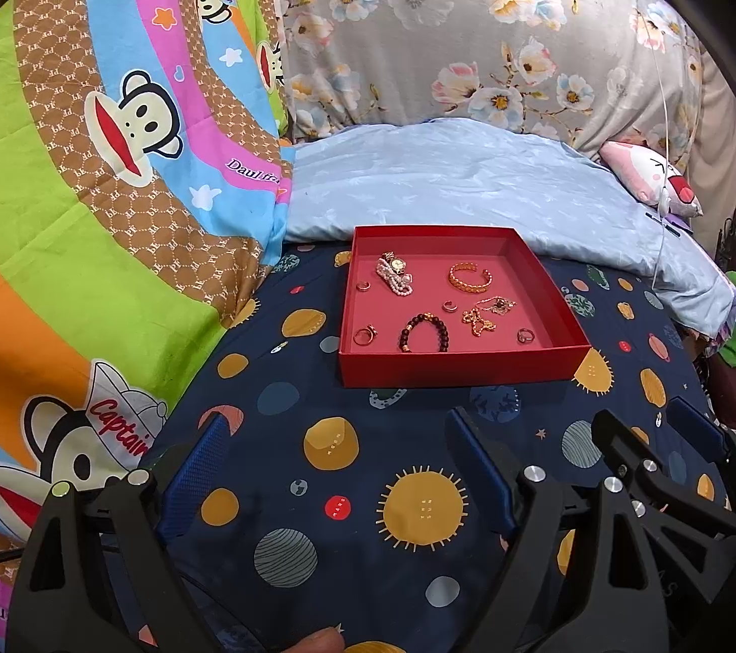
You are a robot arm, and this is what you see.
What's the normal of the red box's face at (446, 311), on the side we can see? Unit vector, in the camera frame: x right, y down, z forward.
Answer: x=-0.04, y=-0.72, z=-0.70
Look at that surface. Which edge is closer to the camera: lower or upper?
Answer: The lower edge
